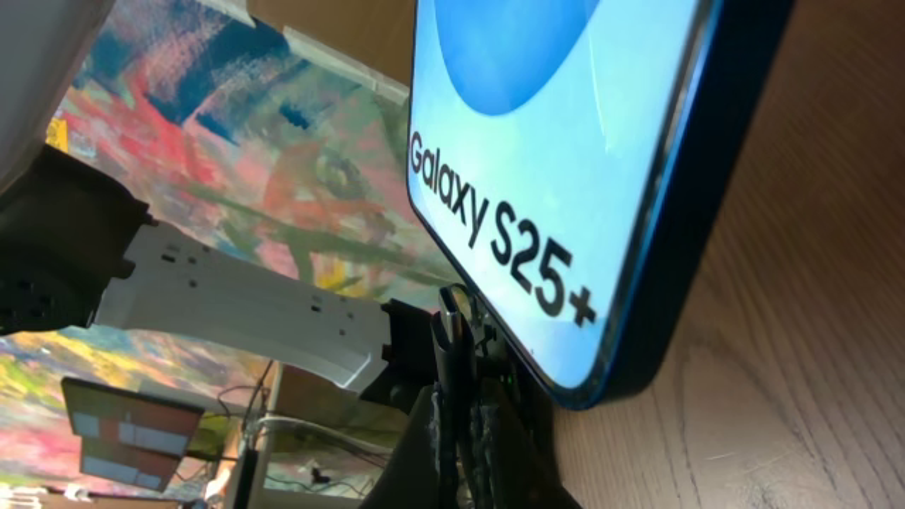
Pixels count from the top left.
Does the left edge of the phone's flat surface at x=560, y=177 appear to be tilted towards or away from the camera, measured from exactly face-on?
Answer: away
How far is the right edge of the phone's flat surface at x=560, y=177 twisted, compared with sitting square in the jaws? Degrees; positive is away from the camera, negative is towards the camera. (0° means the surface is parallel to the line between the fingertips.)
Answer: -70
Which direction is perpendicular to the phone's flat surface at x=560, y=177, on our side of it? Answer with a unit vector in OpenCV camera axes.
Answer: x=-0.94, y=0.04, z=-0.35
